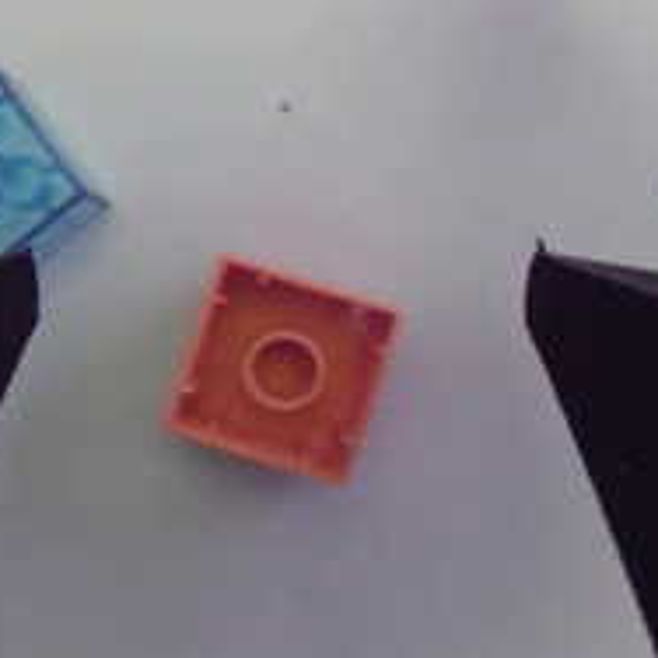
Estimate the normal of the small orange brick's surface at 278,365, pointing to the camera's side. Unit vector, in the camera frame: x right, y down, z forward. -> [0.00, 0.15, -0.99]
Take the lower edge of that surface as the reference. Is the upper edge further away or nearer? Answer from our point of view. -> Nearer.
